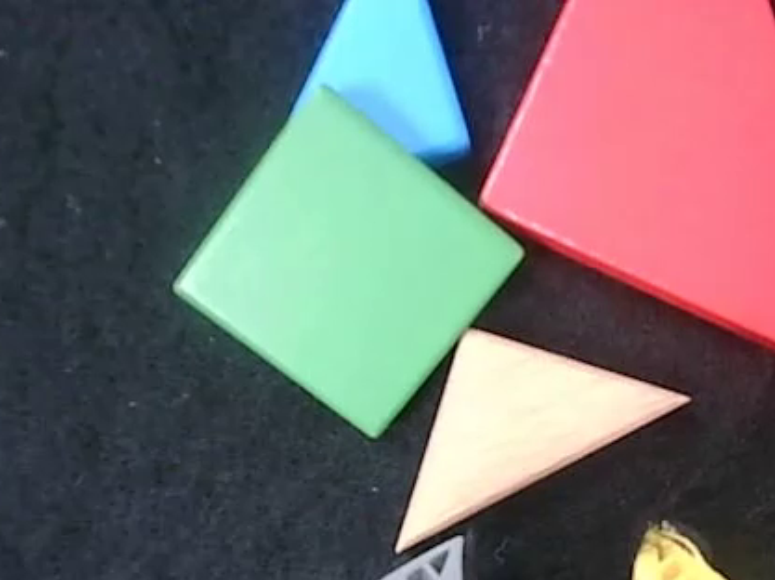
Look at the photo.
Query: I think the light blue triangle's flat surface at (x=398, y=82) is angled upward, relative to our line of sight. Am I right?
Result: yes
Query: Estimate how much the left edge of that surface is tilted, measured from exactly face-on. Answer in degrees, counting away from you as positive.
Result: 8
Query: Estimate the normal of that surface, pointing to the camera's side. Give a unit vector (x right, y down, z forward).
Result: (-0.15, -0.07, -0.99)
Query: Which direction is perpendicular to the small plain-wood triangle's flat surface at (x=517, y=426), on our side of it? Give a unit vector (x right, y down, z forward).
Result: (-0.15, -0.13, -0.98)
